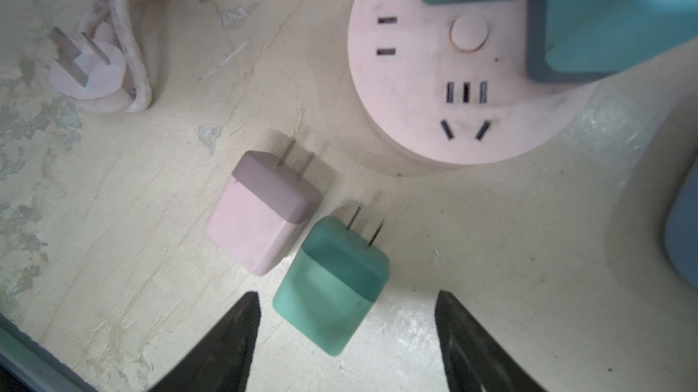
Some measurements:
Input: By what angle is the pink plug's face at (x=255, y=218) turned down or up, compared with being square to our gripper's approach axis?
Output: Up by 26 degrees
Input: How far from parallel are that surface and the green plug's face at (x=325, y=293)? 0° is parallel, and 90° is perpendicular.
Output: 1 degree
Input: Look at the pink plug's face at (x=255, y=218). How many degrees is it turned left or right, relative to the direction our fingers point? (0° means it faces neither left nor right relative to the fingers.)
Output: Left by 12 degrees
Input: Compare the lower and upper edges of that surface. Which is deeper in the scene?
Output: The lower edge
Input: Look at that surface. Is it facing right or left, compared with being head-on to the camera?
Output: Left
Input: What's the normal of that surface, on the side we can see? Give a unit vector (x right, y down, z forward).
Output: [-0.18, 0.11, -0.98]
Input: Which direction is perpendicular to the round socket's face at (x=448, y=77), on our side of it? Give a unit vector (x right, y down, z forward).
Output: [-0.17, 0.09, -0.98]
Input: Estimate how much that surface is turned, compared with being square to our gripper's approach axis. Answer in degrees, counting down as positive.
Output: -27
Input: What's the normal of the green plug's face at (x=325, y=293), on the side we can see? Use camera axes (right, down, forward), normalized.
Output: [-0.17, 0.12, -0.98]
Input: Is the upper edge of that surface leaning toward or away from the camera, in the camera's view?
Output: Toward the camera
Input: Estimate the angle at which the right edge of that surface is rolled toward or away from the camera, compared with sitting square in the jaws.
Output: Toward the camera by 10 degrees
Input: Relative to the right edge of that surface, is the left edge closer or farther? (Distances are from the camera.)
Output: Farther
